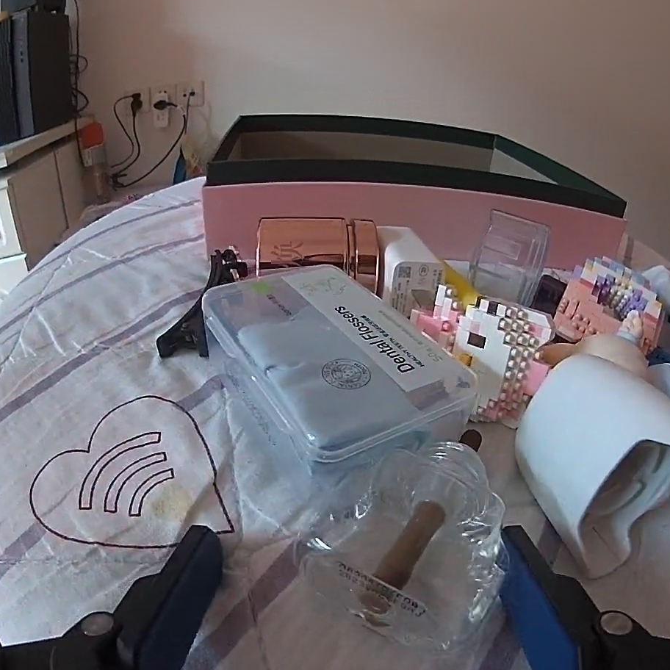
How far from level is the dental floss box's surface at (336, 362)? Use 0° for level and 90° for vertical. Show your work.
Normal (right, down, forward): (0.06, -0.80, -0.60)
Up: (0.05, -0.83, -0.56)
Result: 3°.

